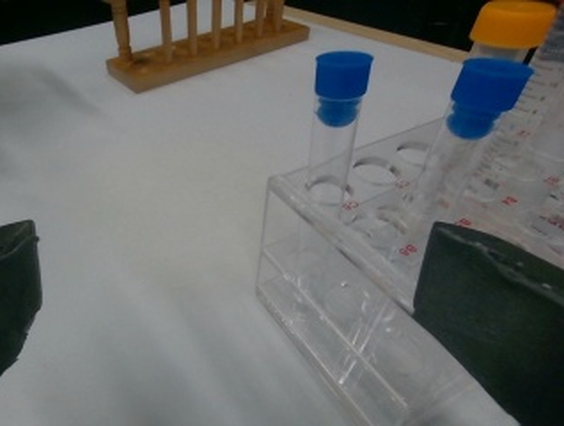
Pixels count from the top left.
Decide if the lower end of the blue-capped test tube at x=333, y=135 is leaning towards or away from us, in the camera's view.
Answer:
Away.
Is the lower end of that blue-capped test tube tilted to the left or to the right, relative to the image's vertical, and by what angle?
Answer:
7 degrees left.
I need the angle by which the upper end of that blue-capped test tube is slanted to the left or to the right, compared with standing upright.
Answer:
5 degrees left.
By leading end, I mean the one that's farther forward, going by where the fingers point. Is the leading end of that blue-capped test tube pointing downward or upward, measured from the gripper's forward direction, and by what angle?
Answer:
66 degrees down.
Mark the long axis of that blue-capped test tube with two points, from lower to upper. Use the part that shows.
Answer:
x=324, y=212 and x=343, y=52
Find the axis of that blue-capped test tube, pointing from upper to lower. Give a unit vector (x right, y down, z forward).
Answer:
(-0.02, 0.74, 0.68)
